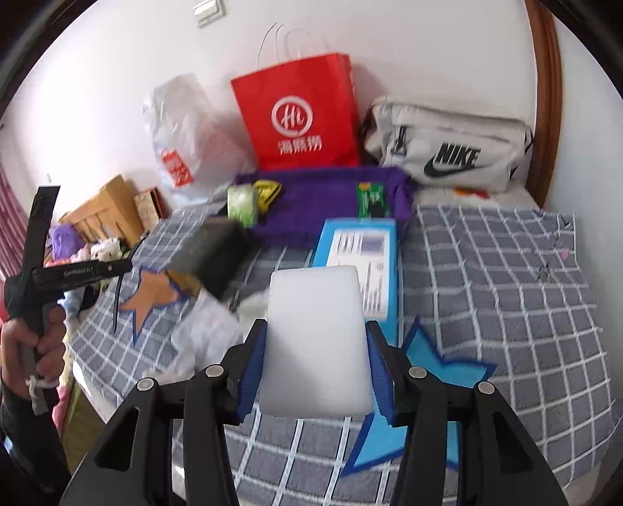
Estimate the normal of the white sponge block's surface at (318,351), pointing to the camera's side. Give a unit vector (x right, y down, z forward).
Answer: x=-0.11, y=-0.68, z=-0.72
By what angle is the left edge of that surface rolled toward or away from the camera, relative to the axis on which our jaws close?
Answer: 6° away.
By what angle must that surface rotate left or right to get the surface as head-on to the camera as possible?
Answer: Turn it 5° right.
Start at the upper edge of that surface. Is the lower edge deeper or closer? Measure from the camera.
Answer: Closer.
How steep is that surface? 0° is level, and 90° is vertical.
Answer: 6°.
